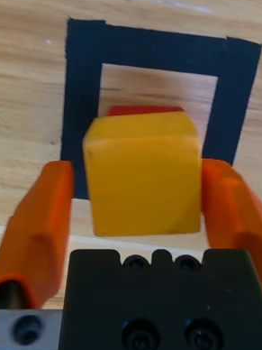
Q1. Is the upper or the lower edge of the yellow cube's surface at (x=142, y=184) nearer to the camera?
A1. Upper.

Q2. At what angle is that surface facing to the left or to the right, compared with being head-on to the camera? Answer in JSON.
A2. {"direction": "right", "degrees": 3}

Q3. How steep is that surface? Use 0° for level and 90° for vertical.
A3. 2 degrees.

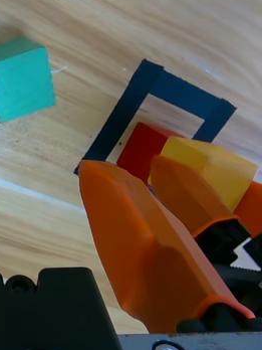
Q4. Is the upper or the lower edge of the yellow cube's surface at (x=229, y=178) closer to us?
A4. Upper.

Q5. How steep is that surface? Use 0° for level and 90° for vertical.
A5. 3 degrees.

